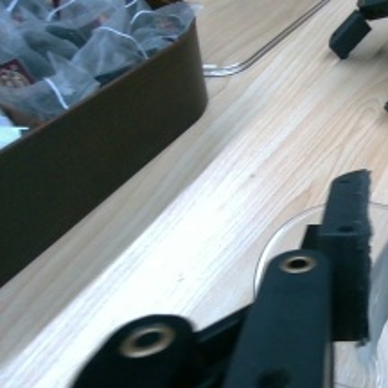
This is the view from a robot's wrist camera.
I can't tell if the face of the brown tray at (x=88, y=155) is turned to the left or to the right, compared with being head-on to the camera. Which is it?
To the right
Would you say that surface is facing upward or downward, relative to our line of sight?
Downward
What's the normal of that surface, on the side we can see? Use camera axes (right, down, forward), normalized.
[0.79, 0.40, -0.47]
